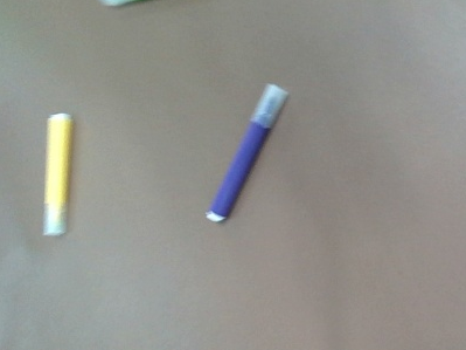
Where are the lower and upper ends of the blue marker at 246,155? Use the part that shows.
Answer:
214,221 and 278,86
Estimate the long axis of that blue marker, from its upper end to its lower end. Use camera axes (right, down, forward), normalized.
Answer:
(-0.42, 0.89, 0.19)
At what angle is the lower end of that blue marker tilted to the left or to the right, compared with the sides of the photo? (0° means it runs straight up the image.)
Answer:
left by 25°
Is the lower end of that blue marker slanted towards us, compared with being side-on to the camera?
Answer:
no
